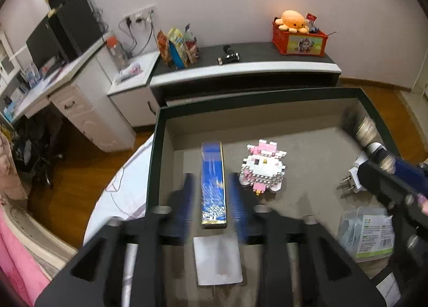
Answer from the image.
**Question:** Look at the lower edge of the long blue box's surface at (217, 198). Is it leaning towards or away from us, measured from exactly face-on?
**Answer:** Towards.

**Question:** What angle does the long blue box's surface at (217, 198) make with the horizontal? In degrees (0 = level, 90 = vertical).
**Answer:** 6°.

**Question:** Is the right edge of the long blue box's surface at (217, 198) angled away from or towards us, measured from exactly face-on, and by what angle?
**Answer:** 1° towards.

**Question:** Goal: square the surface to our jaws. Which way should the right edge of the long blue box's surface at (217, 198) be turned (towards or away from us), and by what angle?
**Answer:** Turn it 4° away from us.

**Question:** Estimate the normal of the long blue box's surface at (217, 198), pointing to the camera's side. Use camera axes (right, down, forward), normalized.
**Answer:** x=-0.04, y=-0.49, z=-0.87

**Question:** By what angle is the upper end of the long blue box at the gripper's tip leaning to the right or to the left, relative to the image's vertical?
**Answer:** 2° left.

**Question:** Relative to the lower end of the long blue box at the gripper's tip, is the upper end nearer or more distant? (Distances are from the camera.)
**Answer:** More distant.

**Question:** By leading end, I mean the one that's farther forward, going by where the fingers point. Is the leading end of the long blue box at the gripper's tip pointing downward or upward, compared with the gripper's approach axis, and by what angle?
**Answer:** 38° up.

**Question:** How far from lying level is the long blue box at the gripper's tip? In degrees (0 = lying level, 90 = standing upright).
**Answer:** 0°.

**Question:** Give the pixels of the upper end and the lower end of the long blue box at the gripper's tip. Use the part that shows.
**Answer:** (211, 142) and (214, 228)

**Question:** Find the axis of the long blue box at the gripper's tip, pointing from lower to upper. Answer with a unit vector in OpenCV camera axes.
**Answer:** x=-0.04, y=-0.86, z=0.50

